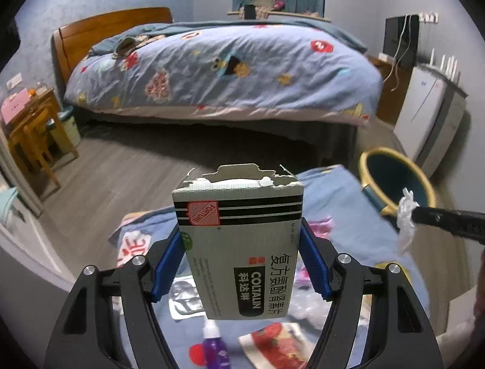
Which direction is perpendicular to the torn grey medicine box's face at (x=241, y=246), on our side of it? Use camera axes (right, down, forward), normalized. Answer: x=0.02, y=0.23, z=-0.97
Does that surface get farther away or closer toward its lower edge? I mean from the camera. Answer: farther away
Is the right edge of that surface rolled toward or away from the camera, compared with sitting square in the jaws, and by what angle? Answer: 0°
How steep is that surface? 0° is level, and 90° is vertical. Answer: 55°
